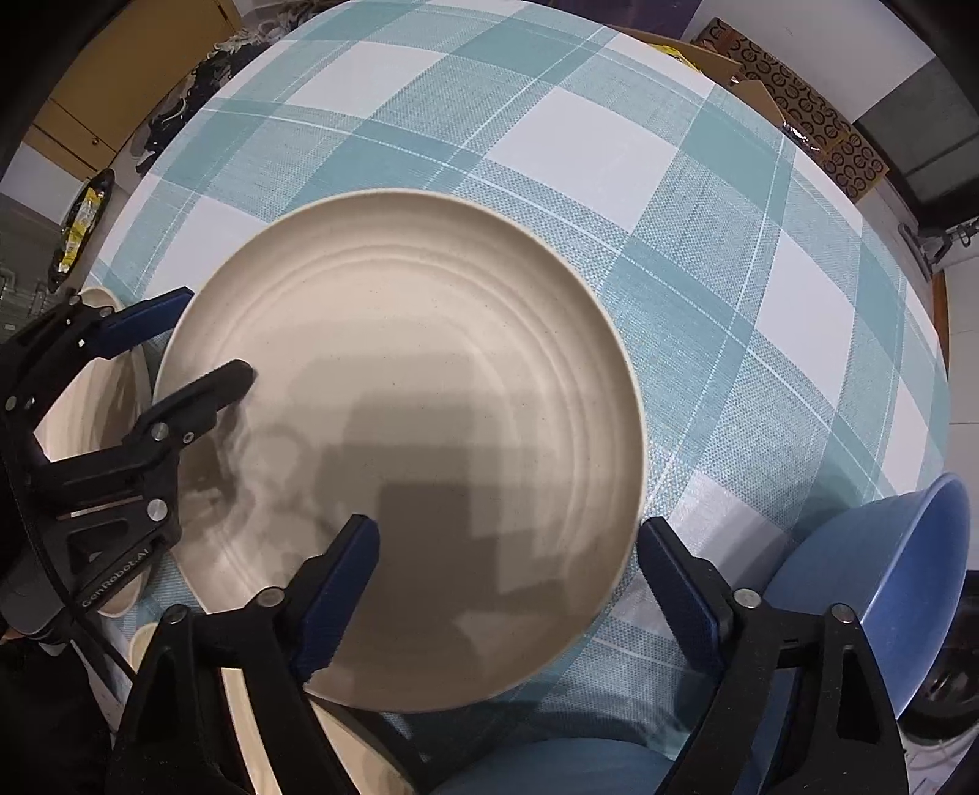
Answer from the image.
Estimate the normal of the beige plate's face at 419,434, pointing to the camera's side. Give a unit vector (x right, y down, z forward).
[0.01, -0.09, -1.00]

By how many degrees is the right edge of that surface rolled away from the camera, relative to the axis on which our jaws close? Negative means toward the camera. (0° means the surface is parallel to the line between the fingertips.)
3

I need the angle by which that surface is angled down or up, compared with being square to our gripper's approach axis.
Up by 16°.

